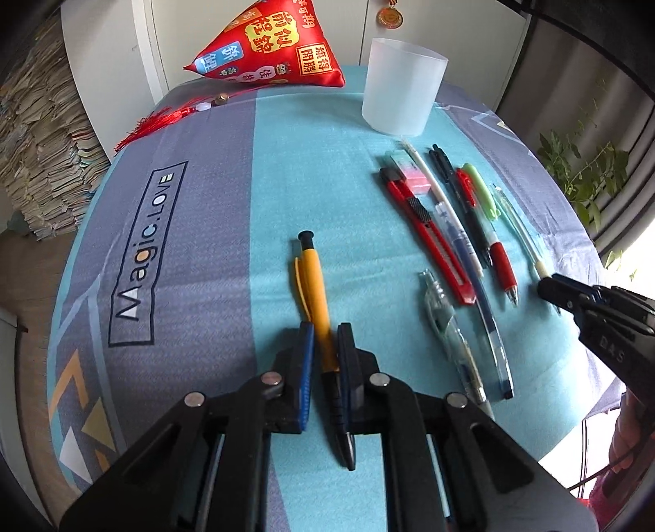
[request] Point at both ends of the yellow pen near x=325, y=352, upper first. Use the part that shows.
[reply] x=302, y=231 and x=351, y=470
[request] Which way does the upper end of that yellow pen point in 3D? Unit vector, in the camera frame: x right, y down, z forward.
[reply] (-0.20, -0.87, 0.45)
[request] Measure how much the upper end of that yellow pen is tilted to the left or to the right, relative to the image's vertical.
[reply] left by 12 deg
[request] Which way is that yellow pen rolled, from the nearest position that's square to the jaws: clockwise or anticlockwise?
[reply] anticlockwise
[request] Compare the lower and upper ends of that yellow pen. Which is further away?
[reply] upper
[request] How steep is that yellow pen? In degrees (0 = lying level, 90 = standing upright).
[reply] 1 deg
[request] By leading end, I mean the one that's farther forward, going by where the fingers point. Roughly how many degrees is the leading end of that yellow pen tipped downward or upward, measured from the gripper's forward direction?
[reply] up by 48 deg
